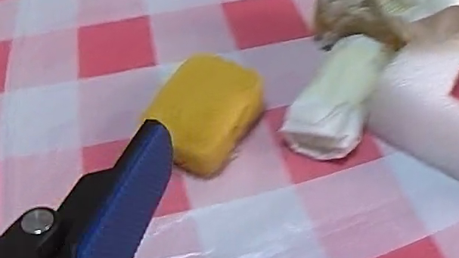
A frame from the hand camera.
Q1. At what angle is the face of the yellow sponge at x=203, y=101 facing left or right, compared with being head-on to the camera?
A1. Left by 6°

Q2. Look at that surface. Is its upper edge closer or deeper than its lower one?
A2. Deeper

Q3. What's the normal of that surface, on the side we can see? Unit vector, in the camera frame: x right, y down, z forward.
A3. [-0.05, -0.60, -0.80]

